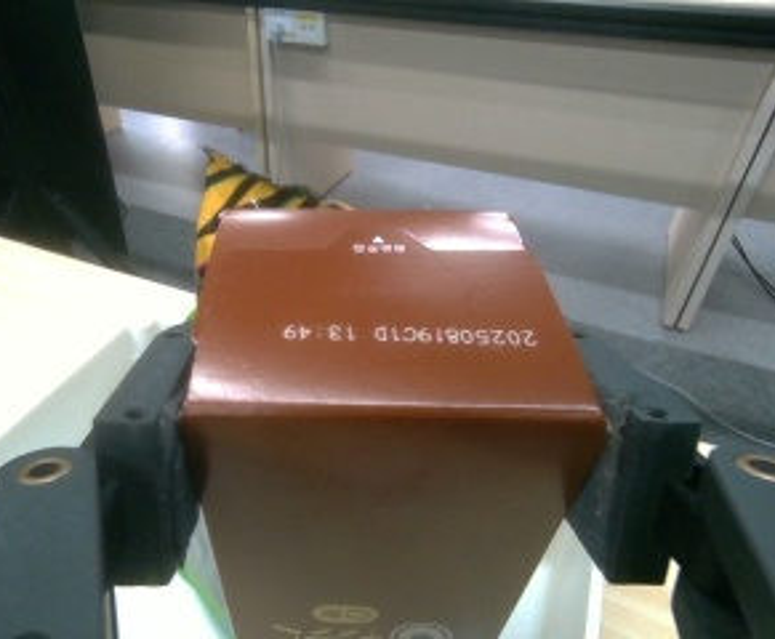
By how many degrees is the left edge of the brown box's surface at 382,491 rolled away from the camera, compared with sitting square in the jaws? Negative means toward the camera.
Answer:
1
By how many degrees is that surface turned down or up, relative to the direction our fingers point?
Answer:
21 degrees down.
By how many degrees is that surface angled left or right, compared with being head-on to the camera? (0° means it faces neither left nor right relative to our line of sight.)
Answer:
6 degrees right.
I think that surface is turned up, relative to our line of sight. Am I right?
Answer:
No.
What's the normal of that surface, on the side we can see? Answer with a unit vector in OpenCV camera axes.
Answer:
[0.08, 0.63, -0.78]
